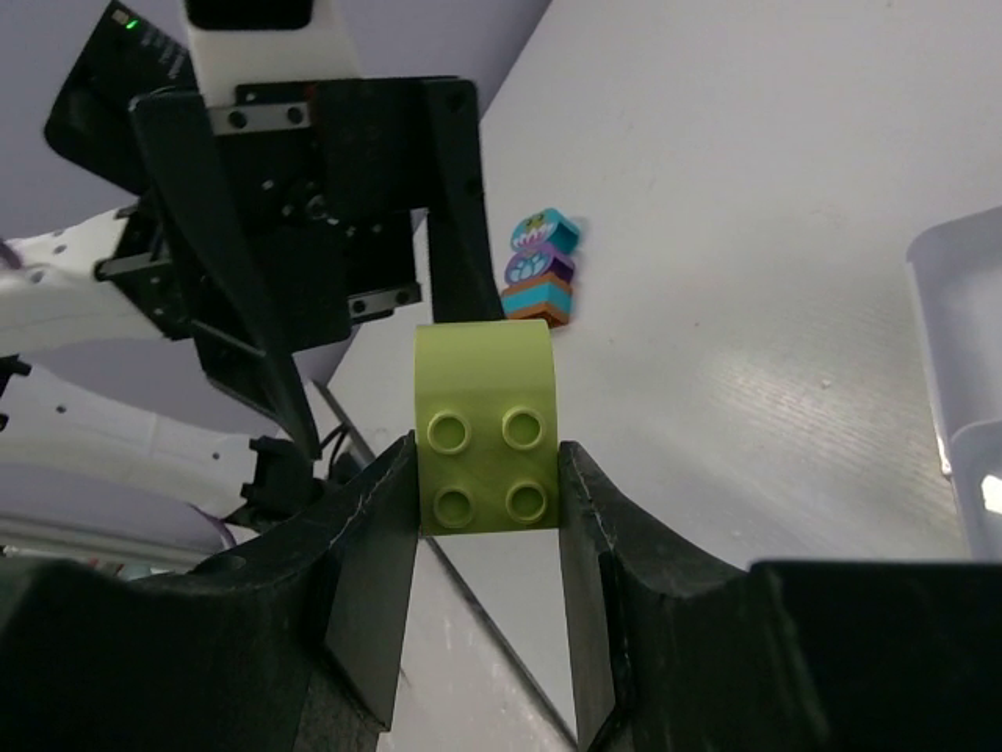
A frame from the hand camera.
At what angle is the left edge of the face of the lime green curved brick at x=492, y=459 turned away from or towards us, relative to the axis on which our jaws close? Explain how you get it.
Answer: Normal (right, down, forward): (0.03, 0.11, -0.99)
Line between the fingertips: (1.00, 0.00, -0.03)
Result: 4 degrees towards us
